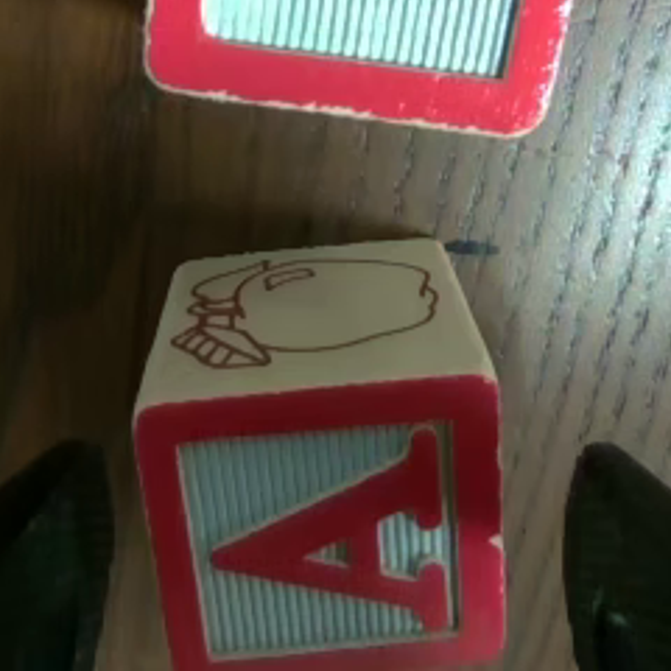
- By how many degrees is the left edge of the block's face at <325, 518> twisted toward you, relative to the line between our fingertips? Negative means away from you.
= 2
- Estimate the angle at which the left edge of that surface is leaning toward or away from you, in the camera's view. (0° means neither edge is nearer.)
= 2° toward
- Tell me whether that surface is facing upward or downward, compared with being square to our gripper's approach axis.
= Up
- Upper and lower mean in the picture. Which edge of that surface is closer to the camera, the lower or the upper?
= Upper
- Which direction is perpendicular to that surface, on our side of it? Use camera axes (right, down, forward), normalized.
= (0.04, 0.37, -0.93)
